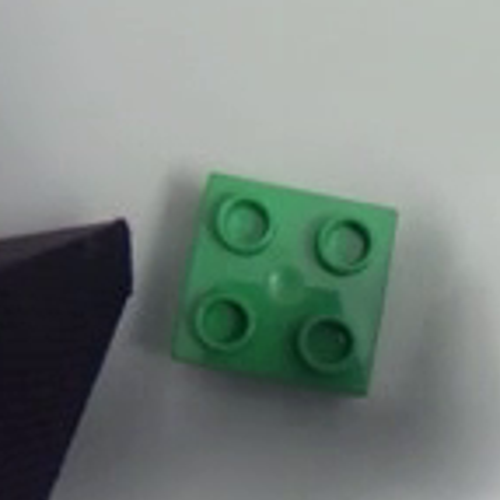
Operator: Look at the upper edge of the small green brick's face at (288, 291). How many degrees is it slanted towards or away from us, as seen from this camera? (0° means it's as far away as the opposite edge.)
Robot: away by 2°
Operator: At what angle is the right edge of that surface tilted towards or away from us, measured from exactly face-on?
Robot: towards by 1°
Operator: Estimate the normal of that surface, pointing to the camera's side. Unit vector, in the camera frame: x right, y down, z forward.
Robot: [-0.07, -0.08, -0.99]
